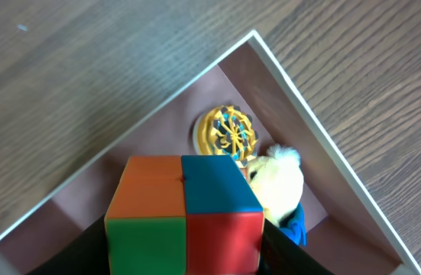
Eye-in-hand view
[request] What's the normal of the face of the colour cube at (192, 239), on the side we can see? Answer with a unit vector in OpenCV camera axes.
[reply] x=0.19, y=0.19, z=-0.96
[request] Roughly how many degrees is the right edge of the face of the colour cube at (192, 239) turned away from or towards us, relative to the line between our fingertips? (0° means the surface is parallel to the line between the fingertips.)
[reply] 6 degrees away
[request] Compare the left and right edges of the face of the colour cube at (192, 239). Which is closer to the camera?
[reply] left
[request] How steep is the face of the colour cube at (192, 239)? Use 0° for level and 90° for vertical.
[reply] 4 degrees
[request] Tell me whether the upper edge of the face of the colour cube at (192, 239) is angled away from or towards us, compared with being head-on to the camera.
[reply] towards
